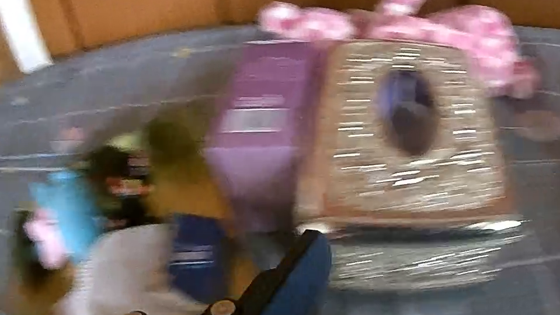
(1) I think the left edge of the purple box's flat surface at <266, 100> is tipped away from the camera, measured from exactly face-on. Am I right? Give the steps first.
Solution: Normal (right, down, forward): x=-0.19, y=-0.63, z=-0.76
Result: yep
